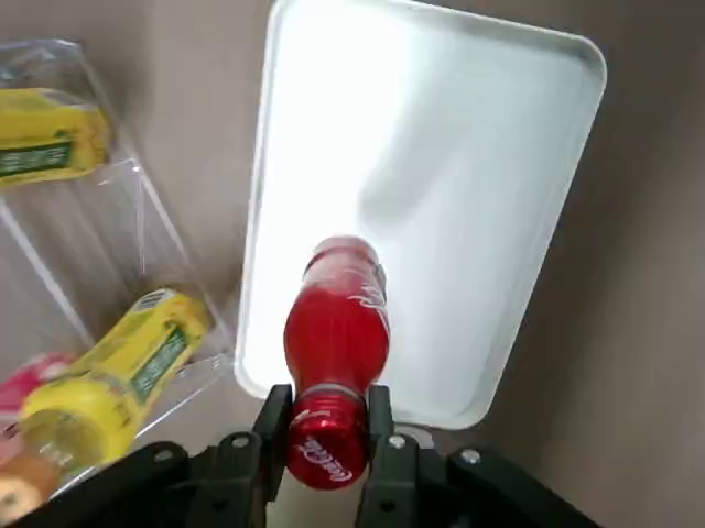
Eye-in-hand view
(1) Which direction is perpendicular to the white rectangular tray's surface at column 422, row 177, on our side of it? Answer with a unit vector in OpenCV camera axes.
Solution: (-0.04, 0.34, -0.94)
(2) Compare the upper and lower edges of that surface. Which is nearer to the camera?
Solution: Upper.
